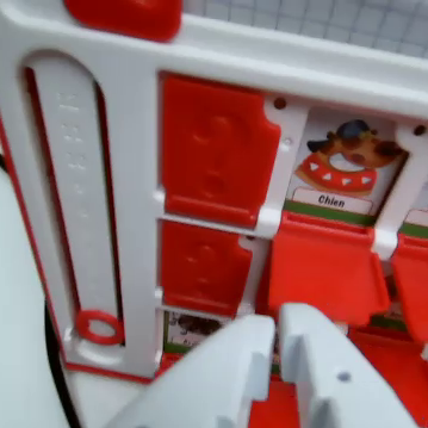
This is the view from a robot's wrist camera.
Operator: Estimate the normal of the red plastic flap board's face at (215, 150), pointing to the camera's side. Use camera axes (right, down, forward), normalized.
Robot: (-0.17, 0.59, -0.79)
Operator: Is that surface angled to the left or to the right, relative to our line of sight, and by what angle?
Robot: To the left by 11 degrees
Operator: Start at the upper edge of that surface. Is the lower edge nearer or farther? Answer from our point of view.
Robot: Farther
